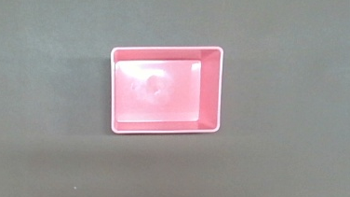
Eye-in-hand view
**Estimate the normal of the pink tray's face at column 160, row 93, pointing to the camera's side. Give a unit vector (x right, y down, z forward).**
[0.22, 0.02, -0.97]

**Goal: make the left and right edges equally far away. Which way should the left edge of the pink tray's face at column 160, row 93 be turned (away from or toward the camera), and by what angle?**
Turn it 11 deg away from the camera

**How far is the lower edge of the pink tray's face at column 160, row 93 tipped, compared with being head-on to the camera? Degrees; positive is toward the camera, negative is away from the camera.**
0

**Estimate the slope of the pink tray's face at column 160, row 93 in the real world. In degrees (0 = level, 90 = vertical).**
1 deg

